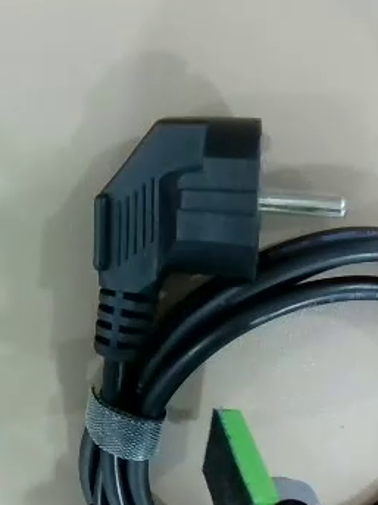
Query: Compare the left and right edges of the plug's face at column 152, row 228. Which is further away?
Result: the left edge
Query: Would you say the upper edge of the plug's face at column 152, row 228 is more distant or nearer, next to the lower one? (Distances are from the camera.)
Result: nearer
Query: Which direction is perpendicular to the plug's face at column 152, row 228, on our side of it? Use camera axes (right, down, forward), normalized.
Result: x=-0.18, y=0.29, z=-0.94
